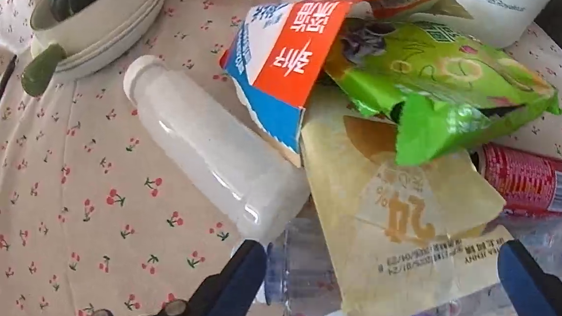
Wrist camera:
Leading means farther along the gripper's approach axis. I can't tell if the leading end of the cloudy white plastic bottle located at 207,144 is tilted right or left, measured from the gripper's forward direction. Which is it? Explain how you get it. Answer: Ends: left 133,62; right 291,220
Axis, right to left (right, down, forward): x=-0.73, y=-0.59, z=0.36
Fingers: x=0.30, y=-0.25, z=0.92
Result: left
